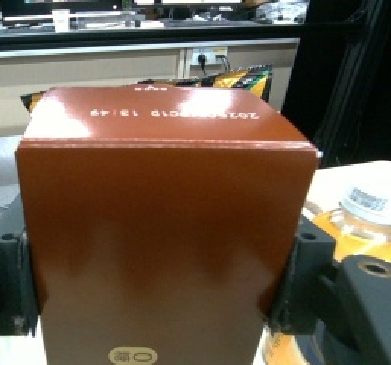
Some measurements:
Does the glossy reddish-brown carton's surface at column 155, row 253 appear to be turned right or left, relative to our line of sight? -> Right
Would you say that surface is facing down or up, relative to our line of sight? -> Down
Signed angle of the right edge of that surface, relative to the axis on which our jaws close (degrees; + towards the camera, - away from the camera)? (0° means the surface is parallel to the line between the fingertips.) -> -1
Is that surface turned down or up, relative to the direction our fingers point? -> Down
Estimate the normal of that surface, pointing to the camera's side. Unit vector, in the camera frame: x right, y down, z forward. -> x=0.22, y=0.46, z=-0.86
